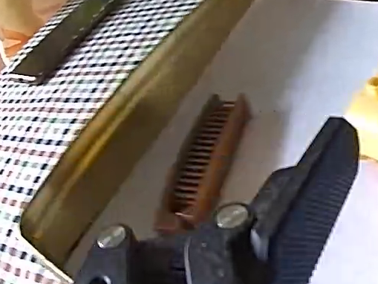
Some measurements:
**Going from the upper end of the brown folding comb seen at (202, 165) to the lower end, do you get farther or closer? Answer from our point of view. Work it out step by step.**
Ends: lower (172, 240); upper (237, 91)
Axis, upper to lower (right, down, forward): (-0.40, 0.69, -0.60)
Result: Closer

